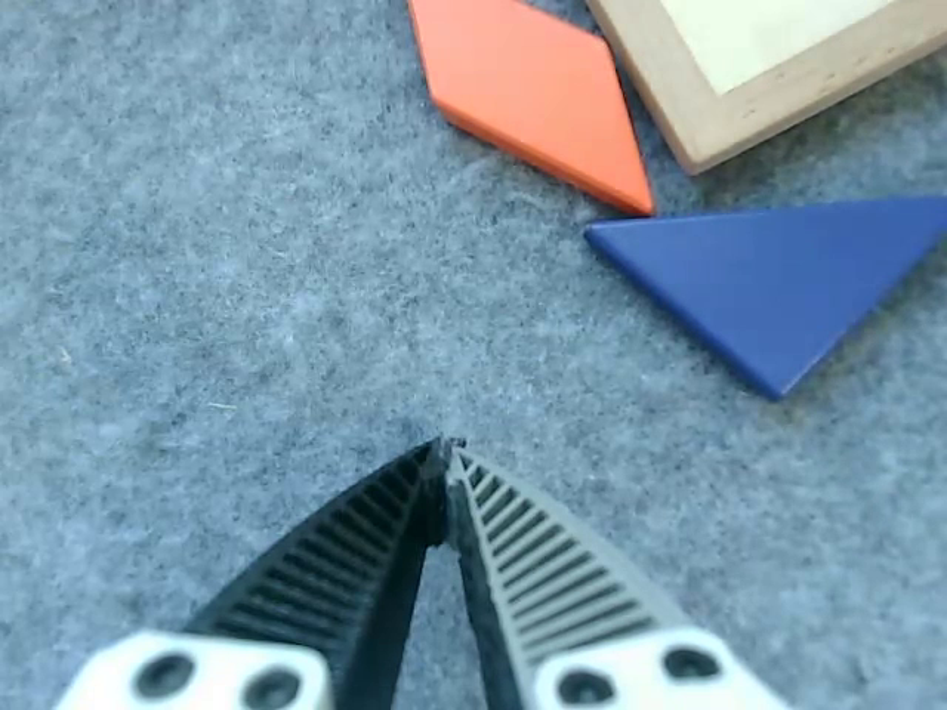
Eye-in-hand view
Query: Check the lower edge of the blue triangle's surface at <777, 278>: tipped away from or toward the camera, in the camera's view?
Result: toward
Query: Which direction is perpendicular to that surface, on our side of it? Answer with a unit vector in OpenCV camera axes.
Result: [-0.18, -0.07, -0.98]
